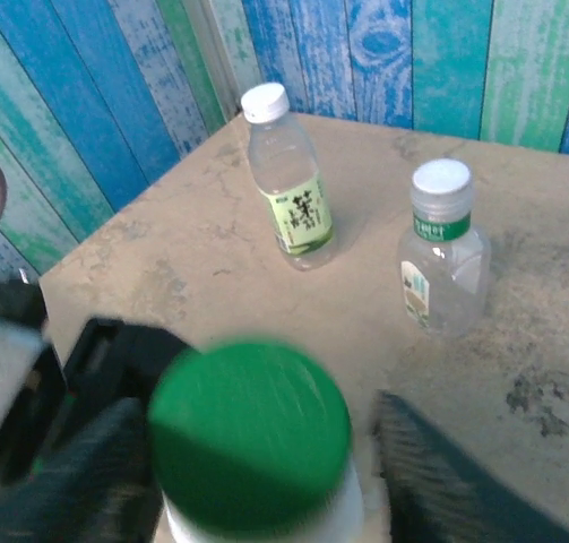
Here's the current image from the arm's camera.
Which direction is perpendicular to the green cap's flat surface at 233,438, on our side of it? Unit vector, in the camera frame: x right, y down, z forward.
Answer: (0.02, -0.53, -0.84)
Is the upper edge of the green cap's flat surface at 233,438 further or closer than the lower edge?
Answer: Further.
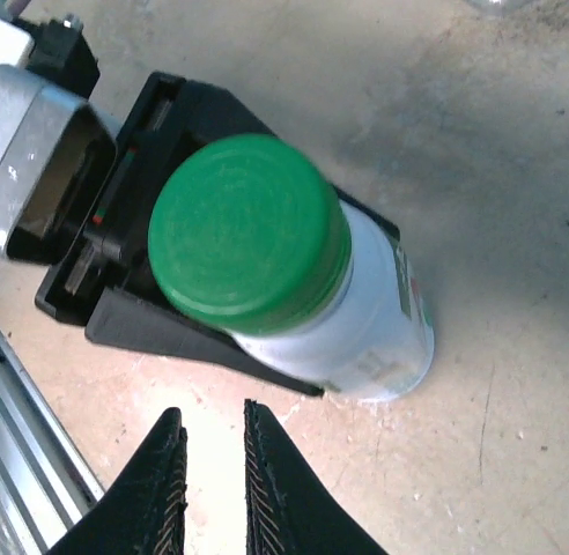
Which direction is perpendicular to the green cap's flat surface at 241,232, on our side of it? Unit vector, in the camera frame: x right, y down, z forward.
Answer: (-0.17, -0.15, -0.97)
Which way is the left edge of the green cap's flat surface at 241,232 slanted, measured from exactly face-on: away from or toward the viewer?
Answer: Away.
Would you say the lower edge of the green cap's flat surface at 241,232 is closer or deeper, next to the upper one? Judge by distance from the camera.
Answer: Closer.
